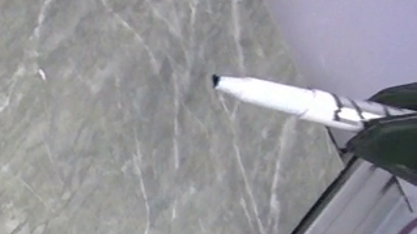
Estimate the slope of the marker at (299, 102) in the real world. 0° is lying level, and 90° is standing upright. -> 32°
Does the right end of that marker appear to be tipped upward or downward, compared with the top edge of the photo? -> downward
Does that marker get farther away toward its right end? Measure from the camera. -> yes
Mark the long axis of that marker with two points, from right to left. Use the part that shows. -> (403, 125) and (211, 80)
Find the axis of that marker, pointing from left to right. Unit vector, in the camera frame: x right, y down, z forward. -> x=0.92, y=0.33, z=0.21
